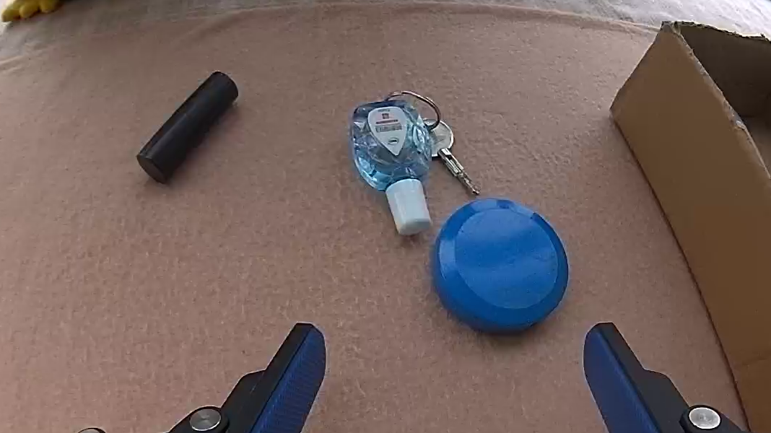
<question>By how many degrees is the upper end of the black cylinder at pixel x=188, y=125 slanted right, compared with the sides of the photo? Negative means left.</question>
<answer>39</answer>
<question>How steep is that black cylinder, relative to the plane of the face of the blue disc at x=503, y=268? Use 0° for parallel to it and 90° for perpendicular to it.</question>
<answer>1°</answer>
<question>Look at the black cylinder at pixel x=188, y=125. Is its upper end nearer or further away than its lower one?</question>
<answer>further away</answer>
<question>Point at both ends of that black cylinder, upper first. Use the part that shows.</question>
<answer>x=229, y=78 and x=149, y=175</answer>
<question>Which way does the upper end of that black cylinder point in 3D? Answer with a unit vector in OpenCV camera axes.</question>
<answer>[0.42, -0.79, 0.44]</answer>
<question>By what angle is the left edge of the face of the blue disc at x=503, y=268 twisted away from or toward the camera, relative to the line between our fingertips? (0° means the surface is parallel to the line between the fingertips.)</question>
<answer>13° toward the camera</answer>
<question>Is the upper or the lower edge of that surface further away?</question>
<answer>the upper edge</answer>
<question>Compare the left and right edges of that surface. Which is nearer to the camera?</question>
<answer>the left edge</answer>
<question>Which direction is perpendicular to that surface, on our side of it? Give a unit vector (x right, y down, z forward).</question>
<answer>[0.10, -0.47, -0.88]</answer>
